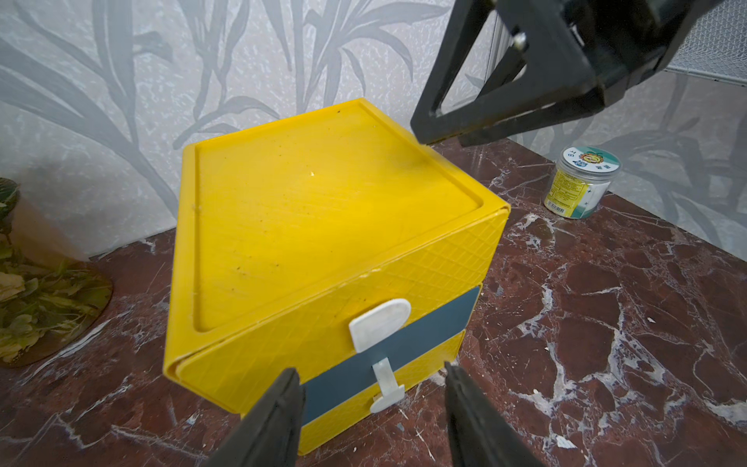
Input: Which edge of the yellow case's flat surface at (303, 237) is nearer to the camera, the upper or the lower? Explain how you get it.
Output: Normal (right, down, forward): (-0.07, -0.71, -0.70)
Result: The lower edge
